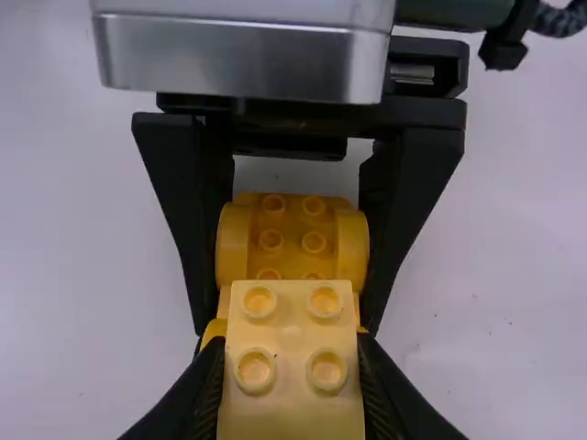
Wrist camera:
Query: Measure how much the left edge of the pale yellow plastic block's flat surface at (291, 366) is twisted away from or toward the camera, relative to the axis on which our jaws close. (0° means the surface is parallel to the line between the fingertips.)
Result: Toward by 3 degrees
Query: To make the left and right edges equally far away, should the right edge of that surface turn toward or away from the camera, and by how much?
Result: Turn it toward the camera by 1 degree
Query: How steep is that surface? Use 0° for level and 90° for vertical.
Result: 3 degrees
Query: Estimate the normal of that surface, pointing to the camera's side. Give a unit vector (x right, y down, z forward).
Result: [0.03, -0.50, -0.87]
